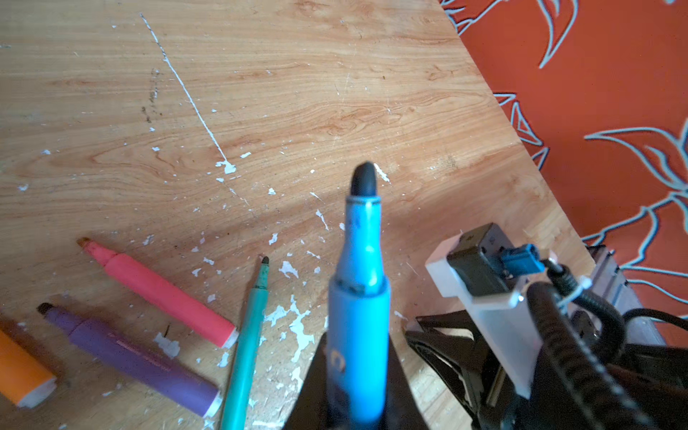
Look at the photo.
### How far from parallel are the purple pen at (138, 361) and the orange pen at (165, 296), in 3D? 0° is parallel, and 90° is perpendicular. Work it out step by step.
Ends: right (219, 406); left (37, 306)
Axis, left to right (right, down, forward): [0.82, 0.56, 0.14]
Other ends: right (235, 341); left (79, 239)
Other axis, left to right: [0.79, 0.59, 0.14]
Result: 2 degrees

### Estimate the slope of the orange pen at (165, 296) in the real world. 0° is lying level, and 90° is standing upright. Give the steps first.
Ends: left (79, 239); right (235, 341)
Axis, right to left (right, down, forward): [-0.79, -0.59, -0.14]
Up: [0.39, -0.32, -0.86]
Result: 0 degrees

